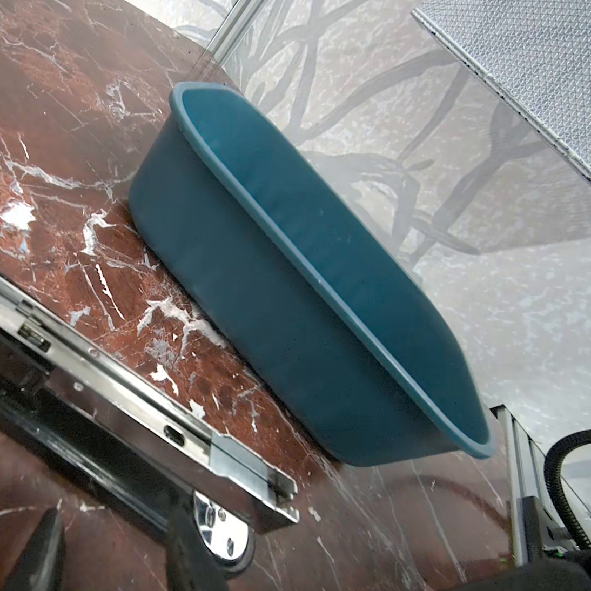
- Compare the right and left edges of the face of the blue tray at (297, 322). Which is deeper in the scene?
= The left edge
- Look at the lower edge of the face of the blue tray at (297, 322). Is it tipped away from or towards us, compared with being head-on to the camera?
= Away from us
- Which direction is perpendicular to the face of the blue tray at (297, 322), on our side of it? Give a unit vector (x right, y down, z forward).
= (-0.27, 0.47, -0.84)
